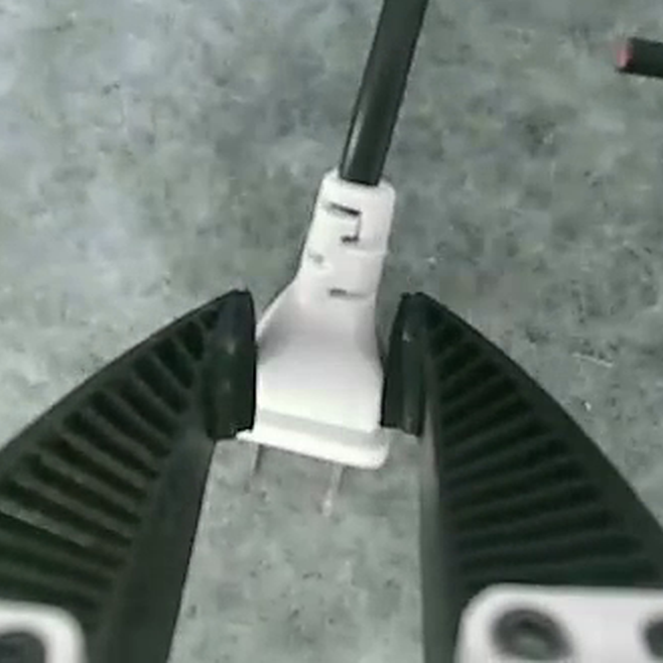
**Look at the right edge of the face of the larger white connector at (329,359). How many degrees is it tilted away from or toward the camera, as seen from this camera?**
toward by 4 degrees

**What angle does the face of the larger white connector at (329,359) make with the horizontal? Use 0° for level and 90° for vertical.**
3 degrees

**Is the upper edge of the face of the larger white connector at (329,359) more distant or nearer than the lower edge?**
nearer

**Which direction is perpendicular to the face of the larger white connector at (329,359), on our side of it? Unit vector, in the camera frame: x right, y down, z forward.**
x=-0.06, y=0.40, z=-0.91

